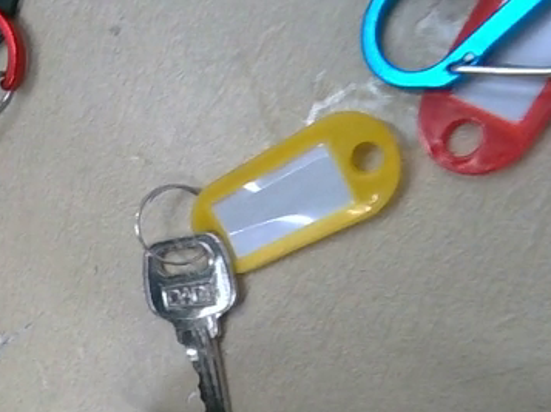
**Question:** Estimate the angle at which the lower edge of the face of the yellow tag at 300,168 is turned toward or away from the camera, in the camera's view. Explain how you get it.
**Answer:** Normal (right, down, forward): x=-0.31, y=0.06, z=-0.95
Result: 0°

